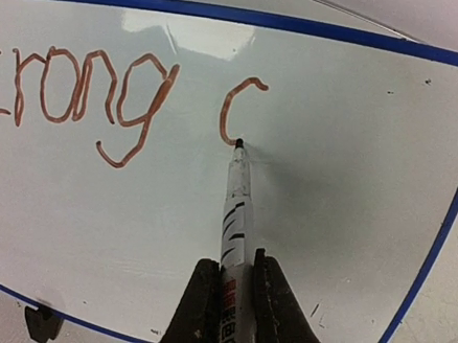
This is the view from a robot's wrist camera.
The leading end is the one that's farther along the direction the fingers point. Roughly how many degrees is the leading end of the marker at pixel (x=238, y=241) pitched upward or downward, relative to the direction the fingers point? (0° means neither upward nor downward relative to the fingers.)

Down by 7°.

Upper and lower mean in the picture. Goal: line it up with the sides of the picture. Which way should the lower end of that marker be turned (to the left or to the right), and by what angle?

Turn it right by 1°.

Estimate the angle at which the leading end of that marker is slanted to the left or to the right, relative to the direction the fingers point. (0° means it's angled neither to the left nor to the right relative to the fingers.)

Right by 1°.

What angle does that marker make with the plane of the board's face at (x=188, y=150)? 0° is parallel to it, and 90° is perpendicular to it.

83°.

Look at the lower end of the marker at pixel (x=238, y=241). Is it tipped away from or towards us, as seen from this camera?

Towards.

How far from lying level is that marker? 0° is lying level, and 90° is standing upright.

27°.

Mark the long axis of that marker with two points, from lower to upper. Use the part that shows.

(x=235, y=342) and (x=239, y=139)

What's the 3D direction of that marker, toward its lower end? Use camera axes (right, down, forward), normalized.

x=-0.04, y=0.52, z=-0.85

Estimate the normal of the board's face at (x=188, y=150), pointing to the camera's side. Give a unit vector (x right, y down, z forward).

x=-0.12, y=0.46, z=-0.88

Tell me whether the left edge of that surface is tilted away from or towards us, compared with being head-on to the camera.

Away.

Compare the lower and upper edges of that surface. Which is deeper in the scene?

Lower.

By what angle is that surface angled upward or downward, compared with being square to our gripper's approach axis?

Up by 11°.

